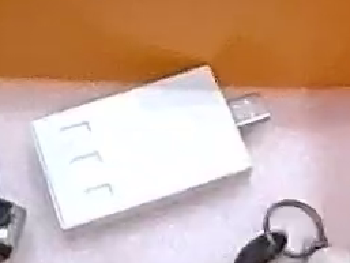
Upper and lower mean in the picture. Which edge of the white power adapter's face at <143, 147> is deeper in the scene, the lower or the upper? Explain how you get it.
Normal (right, down, forward): x=-0.04, y=-0.41, z=-0.91
Result: upper

